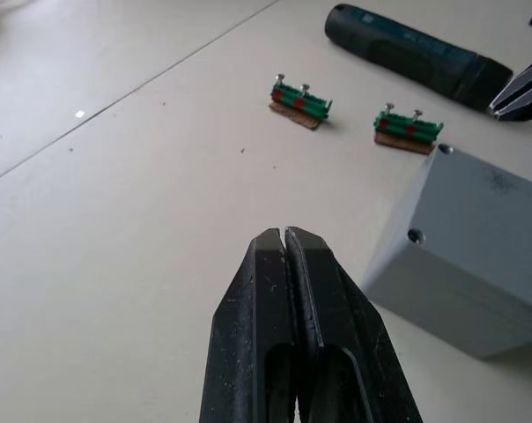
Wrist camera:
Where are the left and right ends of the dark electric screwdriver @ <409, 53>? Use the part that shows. <327, 17> and <500, 93>
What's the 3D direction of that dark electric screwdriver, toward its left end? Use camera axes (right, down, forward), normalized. x=-0.80, y=-0.54, z=0.27
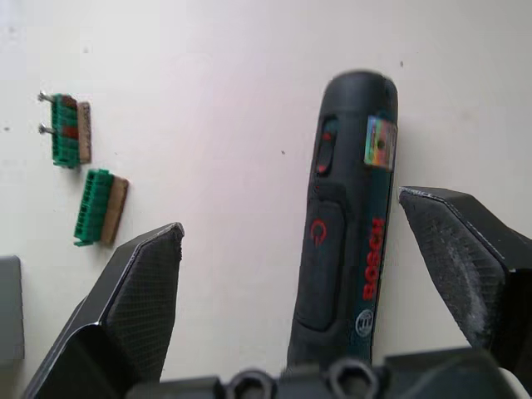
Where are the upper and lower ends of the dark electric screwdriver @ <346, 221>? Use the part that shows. <358, 71> and <333, 376>
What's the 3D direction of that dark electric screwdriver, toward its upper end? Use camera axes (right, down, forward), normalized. x=0.09, y=-1.00, z=0.03
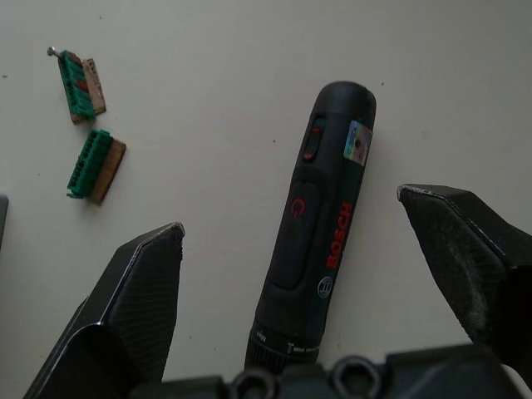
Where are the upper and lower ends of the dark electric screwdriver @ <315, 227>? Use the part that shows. <353, 83> and <275, 376>
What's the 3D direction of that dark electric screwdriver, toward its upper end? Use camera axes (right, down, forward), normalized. x=0.26, y=-0.96, z=0.02
